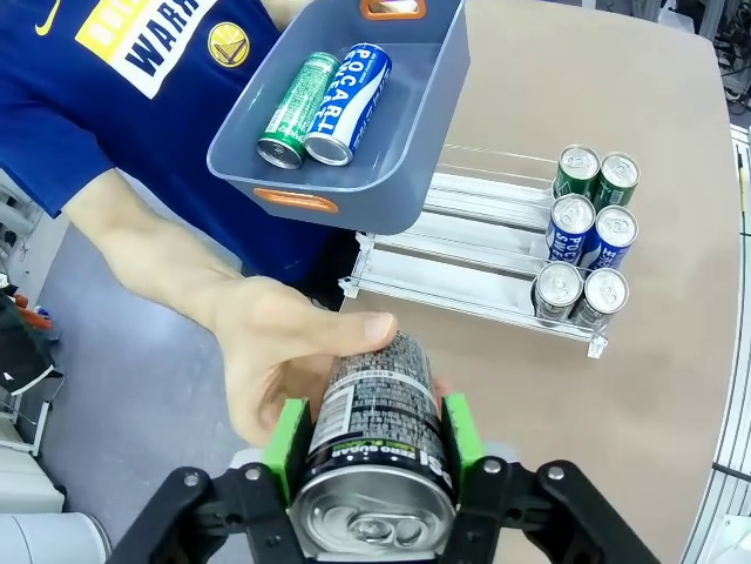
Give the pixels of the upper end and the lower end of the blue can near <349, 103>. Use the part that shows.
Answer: <376, 45> and <322, 162>
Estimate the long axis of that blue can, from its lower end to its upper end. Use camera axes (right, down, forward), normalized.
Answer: x=0.32, y=-0.93, z=0.21
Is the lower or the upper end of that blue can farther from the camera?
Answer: The upper end.
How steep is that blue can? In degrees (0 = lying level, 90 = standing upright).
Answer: 1°.
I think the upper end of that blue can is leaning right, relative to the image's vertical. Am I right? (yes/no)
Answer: Yes.
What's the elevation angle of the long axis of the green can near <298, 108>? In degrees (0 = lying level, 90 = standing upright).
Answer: 1°.
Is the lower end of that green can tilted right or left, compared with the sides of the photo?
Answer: Left.
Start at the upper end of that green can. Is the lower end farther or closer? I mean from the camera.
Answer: Closer.
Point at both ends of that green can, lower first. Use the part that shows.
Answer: <273, 164> and <326, 52>
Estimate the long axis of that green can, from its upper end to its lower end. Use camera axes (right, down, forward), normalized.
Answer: x=-0.28, y=0.93, z=-0.23
